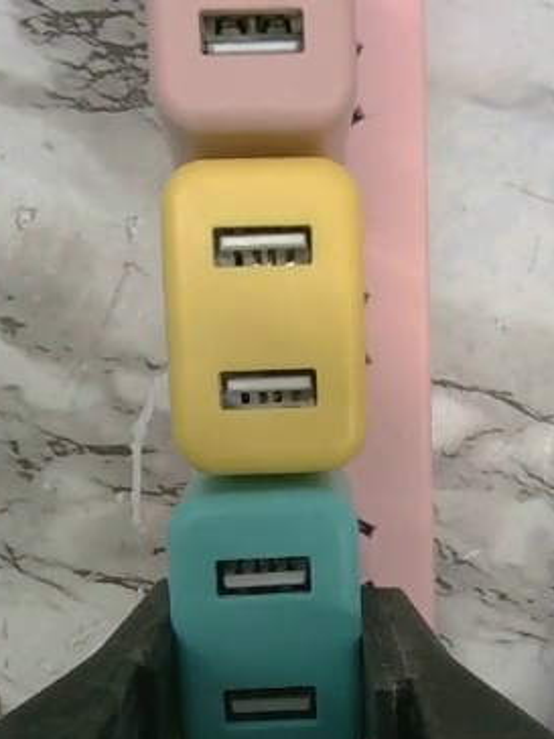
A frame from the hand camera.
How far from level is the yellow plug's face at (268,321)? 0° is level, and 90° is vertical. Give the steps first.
Normal (right, down, forward): [0.01, 0.00, -1.00]
Up: [0.11, 0.01, -0.99]
Result: 6°
